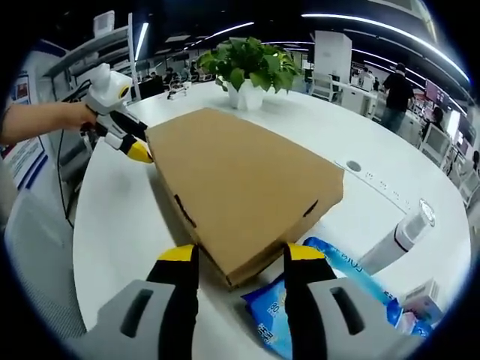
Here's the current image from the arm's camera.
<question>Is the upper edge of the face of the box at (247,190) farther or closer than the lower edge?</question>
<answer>farther</answer>
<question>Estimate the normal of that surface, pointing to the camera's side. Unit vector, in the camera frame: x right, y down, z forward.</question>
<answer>[-0.08, -0.73, -0.68]</answer>
